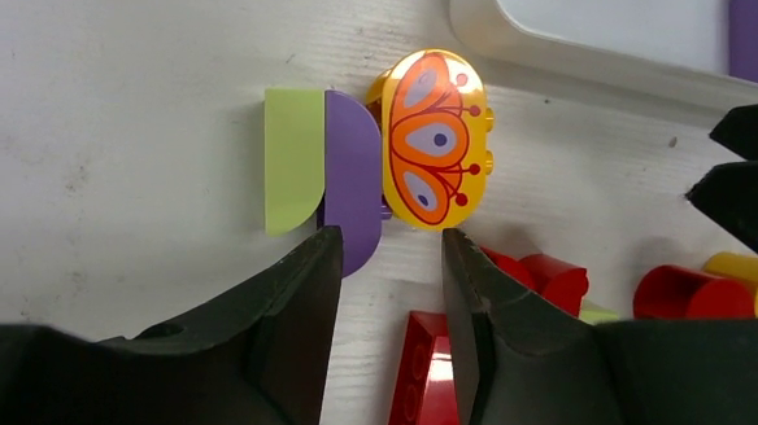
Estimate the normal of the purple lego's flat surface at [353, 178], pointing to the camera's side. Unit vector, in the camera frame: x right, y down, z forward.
x=0.25, y=0.08, z=-0.97

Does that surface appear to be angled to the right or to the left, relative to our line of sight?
right

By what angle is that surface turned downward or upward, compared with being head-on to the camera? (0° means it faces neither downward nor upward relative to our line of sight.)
1° down

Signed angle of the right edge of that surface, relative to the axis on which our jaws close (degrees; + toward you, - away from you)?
-19

